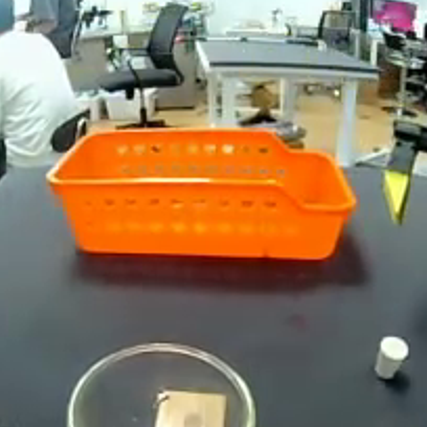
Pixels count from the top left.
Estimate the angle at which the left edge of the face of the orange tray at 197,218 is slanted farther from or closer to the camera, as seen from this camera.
farther from the camera by 7 degrees
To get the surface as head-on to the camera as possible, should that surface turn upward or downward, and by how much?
turn it upward by 38 degrees
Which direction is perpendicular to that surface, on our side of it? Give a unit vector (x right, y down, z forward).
x=-0.06, y=0.60, z=-0.80
